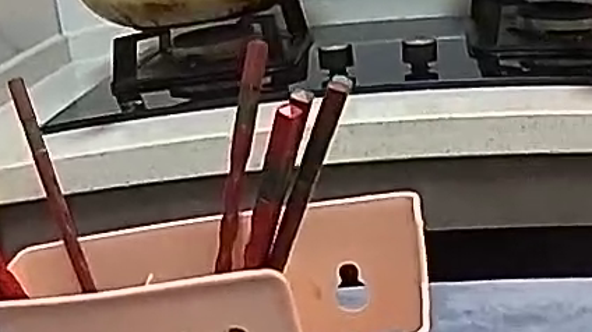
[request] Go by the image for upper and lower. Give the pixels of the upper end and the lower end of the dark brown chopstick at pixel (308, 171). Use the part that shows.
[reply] (343, 75) and (274, 268)
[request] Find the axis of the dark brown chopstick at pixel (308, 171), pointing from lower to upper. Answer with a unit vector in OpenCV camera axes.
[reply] [0.28, -0.84, -0.47]
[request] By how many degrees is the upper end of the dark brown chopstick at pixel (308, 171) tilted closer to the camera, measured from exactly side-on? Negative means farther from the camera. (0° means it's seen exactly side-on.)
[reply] 28
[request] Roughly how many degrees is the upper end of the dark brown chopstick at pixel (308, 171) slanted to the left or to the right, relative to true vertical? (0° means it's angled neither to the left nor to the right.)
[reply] to the right by 25°
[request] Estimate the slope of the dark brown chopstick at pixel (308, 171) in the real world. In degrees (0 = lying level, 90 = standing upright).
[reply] 63°
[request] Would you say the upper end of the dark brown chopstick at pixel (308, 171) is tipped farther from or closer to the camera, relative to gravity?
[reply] closer to the camera
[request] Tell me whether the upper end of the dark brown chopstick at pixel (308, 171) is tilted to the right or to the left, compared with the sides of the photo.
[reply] to the right
